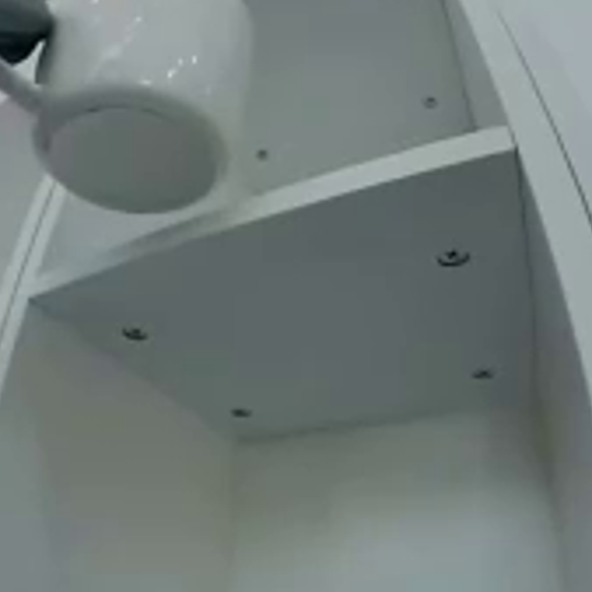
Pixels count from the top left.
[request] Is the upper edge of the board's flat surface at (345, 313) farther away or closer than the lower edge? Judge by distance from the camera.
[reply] closer
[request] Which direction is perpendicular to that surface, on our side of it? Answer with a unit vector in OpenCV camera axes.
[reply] x=-0.02, y=0.81, z=-0.58
